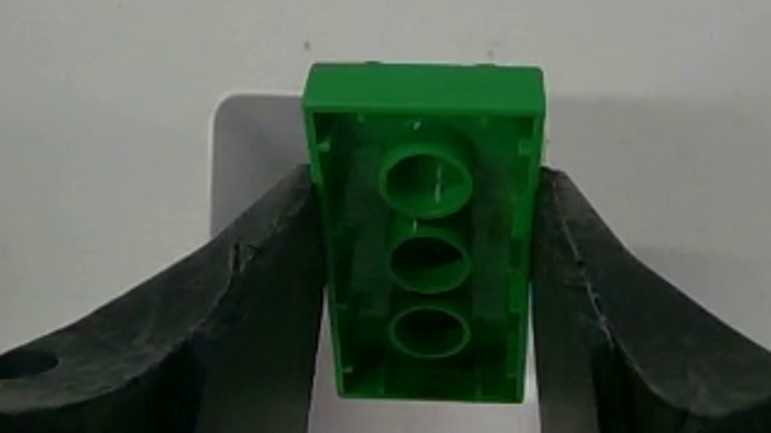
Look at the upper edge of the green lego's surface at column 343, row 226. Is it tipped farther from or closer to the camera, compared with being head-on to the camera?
closer

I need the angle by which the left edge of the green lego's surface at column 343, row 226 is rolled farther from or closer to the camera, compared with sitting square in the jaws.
2° closer

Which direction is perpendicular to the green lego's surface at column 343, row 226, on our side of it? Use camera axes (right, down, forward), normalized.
[-0.03, 0.68, -0.73]

